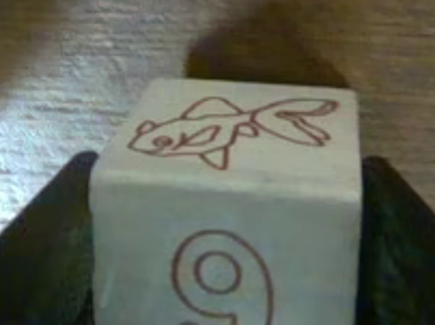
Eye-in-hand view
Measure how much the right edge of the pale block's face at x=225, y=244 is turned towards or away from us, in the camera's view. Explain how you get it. Normal (right, down, forward): (-0.12, 0.48, -0.87)
Result: 7 degrees towards
